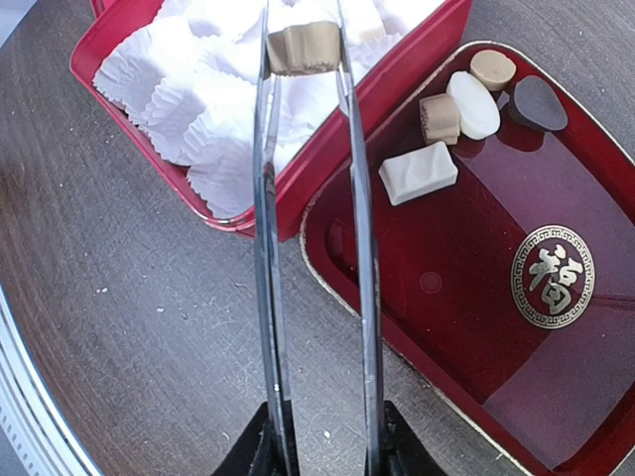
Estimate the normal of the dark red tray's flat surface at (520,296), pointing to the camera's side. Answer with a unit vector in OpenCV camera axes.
x=-0.18, y=-0.10, z=-0.98
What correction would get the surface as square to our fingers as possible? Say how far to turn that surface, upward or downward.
Turn it 30 degrees down
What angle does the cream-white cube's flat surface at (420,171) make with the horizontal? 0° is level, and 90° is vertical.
4 degrees
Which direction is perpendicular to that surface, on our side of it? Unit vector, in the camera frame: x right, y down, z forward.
x=-0.14, y=-0.04, z=-0.99
